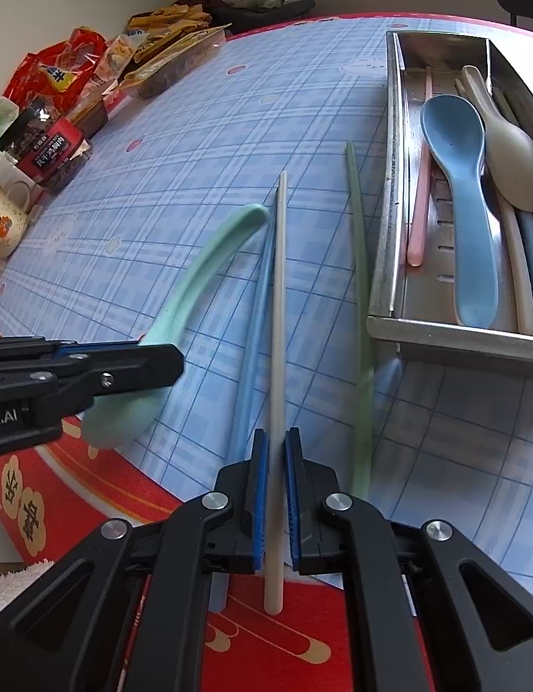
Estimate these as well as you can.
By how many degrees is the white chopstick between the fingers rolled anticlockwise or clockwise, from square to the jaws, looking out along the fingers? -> 1° clockwise.
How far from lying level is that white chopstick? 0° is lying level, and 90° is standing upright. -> 1°.
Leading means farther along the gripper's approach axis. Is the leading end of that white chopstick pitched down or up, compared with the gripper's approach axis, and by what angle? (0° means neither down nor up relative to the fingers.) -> 55° up.
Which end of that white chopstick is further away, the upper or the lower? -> Upper.
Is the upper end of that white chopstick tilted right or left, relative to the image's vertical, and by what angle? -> 1° right.
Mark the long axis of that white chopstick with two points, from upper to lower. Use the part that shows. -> 281,171 and 273,614
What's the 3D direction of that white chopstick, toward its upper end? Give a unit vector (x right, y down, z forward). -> [0.03, -0.93, 0.37]
